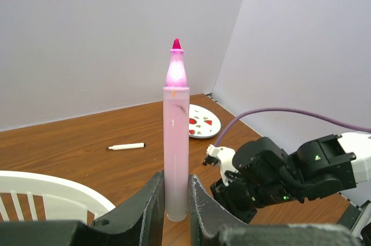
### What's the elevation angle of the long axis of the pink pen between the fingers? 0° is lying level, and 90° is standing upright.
59°

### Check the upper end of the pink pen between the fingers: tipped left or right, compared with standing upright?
Left

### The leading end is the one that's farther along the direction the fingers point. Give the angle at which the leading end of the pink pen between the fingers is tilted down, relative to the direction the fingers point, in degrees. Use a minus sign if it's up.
-52

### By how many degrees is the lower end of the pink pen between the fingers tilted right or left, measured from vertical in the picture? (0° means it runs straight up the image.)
0°

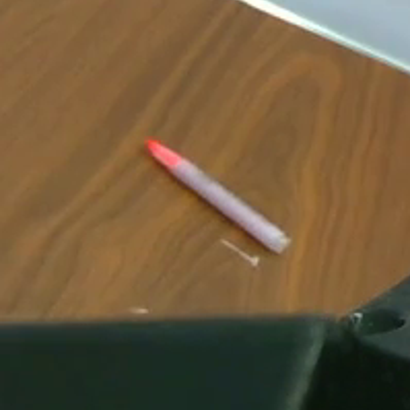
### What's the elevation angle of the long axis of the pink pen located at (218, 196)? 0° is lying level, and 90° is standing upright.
1°

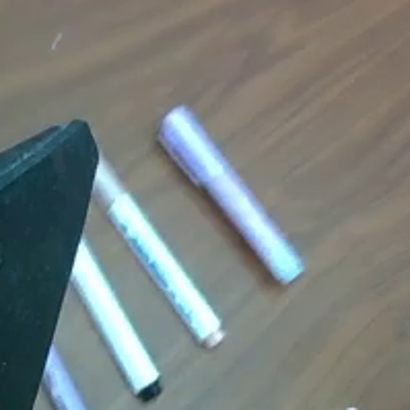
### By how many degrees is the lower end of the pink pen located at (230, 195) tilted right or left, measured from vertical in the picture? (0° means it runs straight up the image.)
39° right

